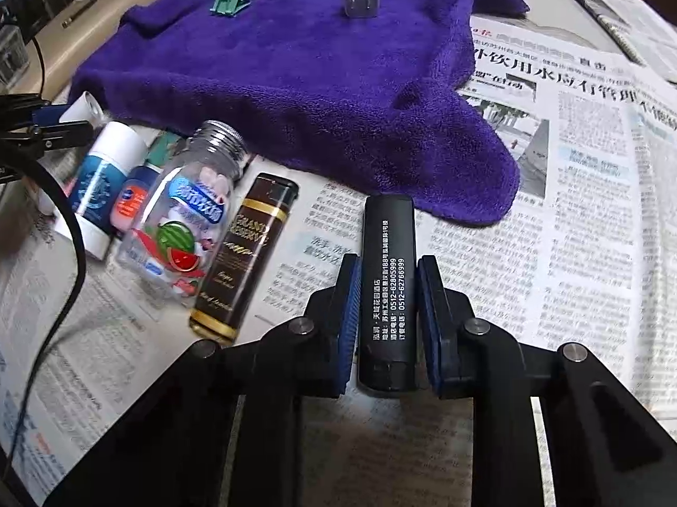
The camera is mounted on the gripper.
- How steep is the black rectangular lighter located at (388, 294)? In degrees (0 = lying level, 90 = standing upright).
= 0°
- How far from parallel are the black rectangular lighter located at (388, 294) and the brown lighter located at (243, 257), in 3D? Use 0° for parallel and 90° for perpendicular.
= 16°
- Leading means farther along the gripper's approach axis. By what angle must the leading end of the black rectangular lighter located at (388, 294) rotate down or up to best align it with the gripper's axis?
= turn it down by 42°
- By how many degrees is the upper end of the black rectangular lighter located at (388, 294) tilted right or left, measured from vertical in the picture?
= 0°
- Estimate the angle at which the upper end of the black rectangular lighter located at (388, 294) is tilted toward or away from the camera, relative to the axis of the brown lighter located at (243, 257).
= away by 1°
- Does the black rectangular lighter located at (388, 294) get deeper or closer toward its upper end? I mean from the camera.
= deeper
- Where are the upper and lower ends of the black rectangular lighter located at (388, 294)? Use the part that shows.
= (388, 194) and (389, 392)
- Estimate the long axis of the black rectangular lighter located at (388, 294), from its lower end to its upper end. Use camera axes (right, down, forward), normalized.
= (0.07, -0.94, 0.34)
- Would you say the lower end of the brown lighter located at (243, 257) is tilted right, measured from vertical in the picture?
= nope
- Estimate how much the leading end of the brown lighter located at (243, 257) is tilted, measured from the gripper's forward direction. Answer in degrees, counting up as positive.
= 43
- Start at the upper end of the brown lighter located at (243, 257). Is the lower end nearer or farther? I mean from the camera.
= nearer
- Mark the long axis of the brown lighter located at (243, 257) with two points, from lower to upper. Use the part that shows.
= (209, 340) and (282, 175)
